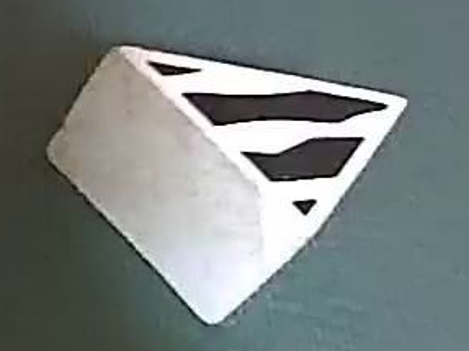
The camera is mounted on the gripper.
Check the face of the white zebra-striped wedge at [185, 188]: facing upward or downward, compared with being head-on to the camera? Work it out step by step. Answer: Normal (right, down, forward): (-0.48, 0.49, -0.73)
Result: down
